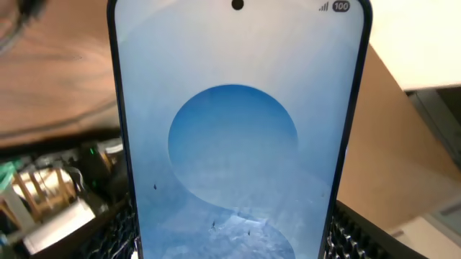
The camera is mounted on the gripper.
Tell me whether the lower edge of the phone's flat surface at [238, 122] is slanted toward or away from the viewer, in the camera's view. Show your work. Normal (right, down, forward): (-0.05, 0.32, -0.94)
Result: away from the viewer
